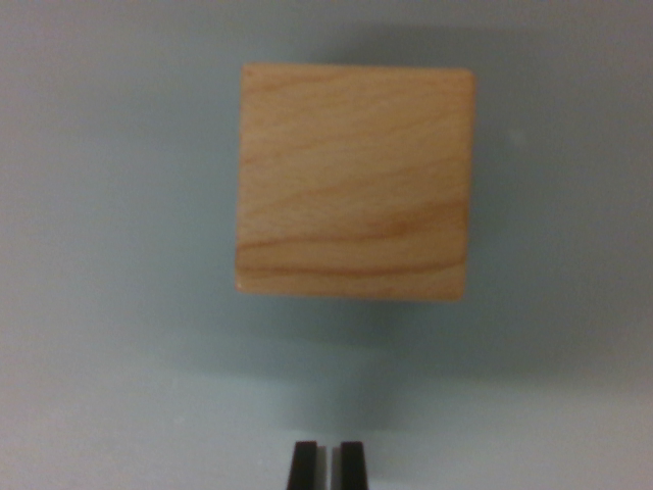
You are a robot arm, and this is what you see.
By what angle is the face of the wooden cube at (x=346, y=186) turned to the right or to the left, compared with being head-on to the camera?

0°

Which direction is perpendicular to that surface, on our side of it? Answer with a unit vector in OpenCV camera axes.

x=-0.02, y=0.05, z=-1.00

